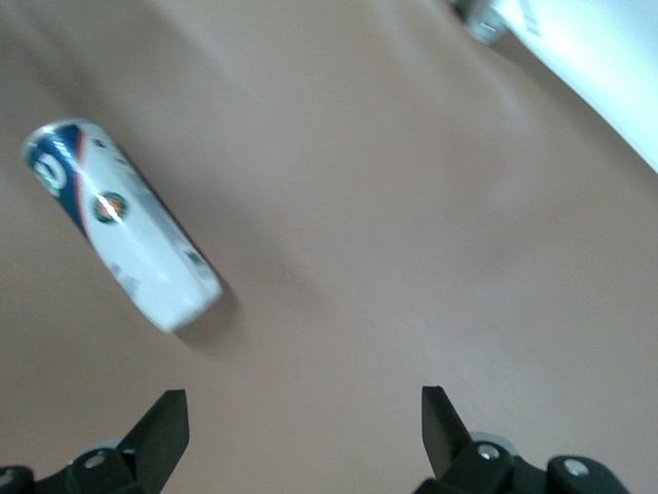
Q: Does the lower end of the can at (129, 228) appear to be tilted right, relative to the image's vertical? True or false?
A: true
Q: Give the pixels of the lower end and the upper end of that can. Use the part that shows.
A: (196, 317) and (49, 123)
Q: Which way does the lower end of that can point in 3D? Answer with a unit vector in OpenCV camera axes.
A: (0.61, 0.79, -0.01)
